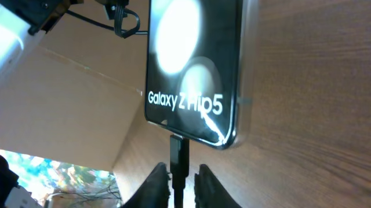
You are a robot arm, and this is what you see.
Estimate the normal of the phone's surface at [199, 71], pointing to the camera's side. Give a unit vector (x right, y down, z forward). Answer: (-0.77, -0.03, -0.63)
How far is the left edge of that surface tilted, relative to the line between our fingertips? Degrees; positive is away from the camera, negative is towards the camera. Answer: 51
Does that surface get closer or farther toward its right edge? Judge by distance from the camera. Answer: Closer
